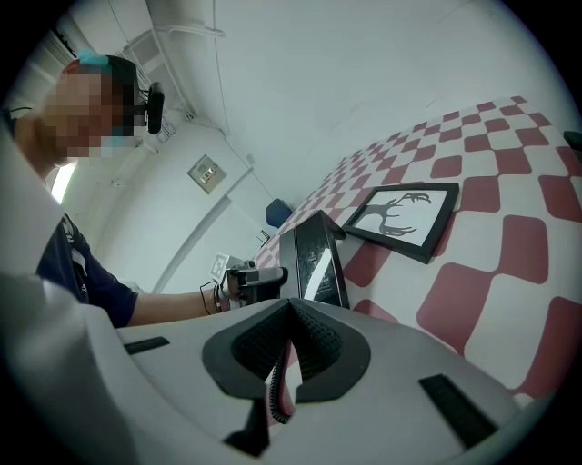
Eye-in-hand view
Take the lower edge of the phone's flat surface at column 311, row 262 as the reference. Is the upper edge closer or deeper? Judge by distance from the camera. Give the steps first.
Normal (right, down, forward): [-0.71, -0.36, -0.60]
Result: deeper
